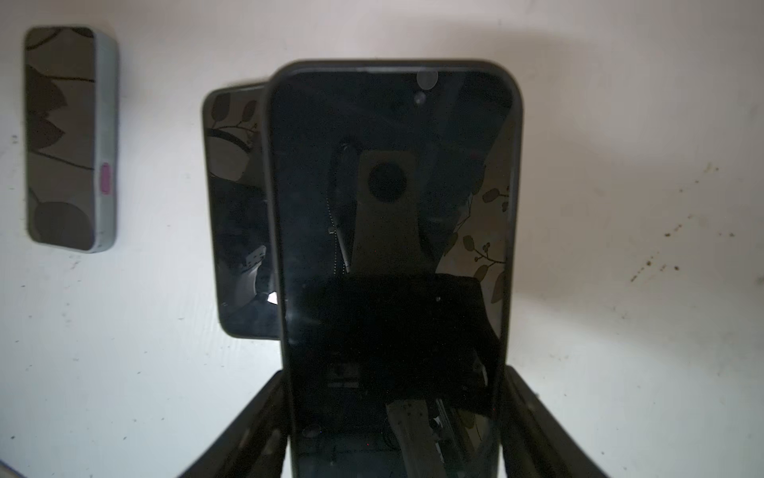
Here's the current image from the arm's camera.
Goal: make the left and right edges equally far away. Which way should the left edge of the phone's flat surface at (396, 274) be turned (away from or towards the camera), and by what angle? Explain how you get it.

Normal (right, down, forward): [-0.06, 0.15, -0.99]
Result: 0°

